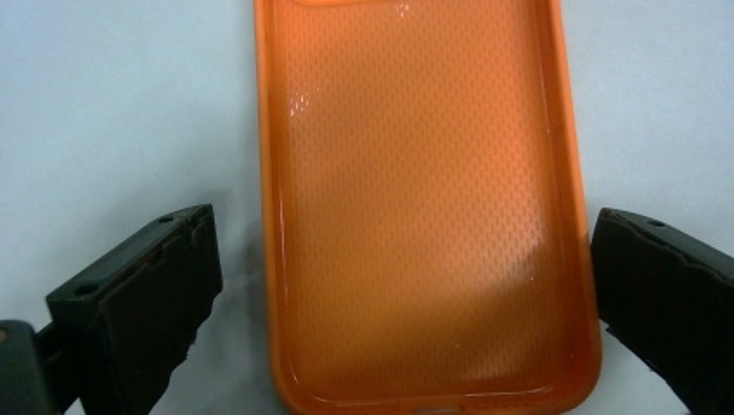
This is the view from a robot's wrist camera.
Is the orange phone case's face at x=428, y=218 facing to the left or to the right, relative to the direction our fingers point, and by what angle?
to the left by 3°
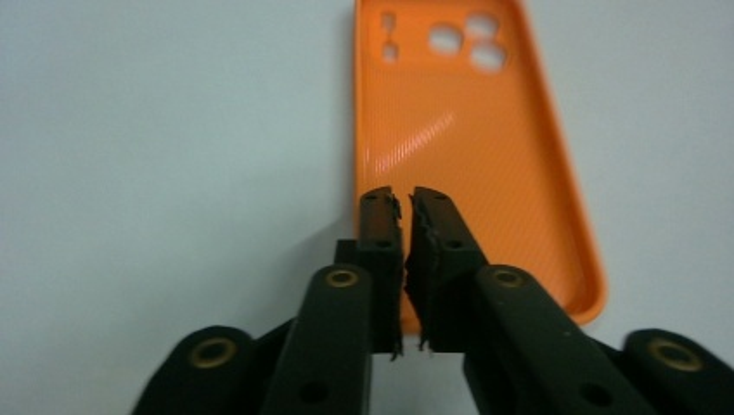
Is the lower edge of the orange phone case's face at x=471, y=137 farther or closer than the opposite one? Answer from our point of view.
closer
